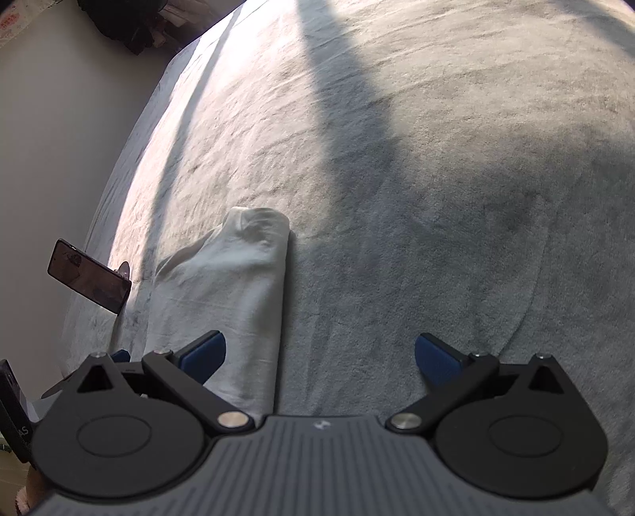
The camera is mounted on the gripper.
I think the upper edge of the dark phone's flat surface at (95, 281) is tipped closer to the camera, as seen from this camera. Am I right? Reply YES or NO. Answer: YES
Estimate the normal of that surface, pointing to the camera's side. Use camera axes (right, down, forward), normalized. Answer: (0.38, 0.38, -0.84)
